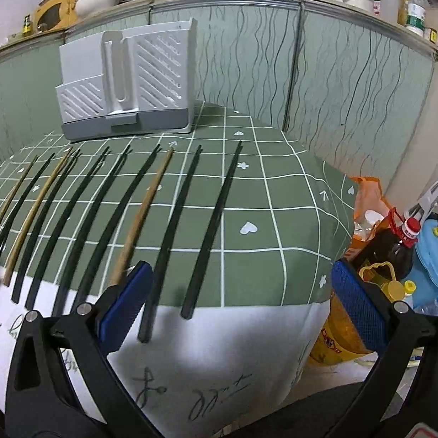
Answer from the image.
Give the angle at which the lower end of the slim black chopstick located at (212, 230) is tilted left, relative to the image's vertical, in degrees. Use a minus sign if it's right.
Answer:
18
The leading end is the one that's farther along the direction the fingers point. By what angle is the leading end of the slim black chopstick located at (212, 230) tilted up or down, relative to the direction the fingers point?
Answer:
up by 27 degrees
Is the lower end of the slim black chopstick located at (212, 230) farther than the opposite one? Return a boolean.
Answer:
false
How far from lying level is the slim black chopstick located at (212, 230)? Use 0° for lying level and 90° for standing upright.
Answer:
0 degrees
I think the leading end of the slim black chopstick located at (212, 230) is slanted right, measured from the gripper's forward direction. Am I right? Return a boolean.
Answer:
true
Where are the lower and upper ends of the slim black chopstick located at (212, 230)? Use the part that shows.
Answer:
(185, 319) and (241, 141)
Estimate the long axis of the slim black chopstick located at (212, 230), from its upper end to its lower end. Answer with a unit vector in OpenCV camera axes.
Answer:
(-0.22, 0.72, -0.66)
